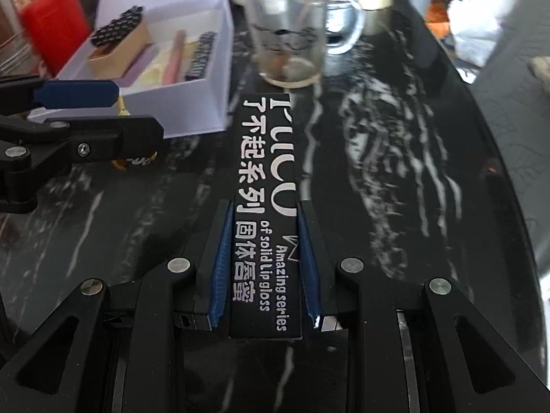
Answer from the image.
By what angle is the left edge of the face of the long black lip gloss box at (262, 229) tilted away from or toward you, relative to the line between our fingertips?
1 deg away from me.

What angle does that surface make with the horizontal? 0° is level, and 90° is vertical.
10 deg.

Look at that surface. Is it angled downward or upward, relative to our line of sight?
Upward.

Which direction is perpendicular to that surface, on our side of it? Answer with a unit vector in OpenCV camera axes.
(0.01, -0.40, -0.92)

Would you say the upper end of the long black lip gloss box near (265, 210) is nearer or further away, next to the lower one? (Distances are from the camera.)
Further away.

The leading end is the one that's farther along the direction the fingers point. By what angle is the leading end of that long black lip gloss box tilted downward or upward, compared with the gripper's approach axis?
37 deg upward.

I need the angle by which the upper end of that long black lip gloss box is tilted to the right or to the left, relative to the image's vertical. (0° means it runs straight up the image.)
1 deg to the left.

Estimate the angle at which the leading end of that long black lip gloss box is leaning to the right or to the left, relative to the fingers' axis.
1 deg to the left.

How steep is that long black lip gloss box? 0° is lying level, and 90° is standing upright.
7 deg.

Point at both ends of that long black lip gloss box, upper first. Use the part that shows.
(263, 80) and (267, 339)

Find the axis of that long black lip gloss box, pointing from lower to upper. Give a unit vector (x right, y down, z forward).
(-0.03, -0.92, 0.40)

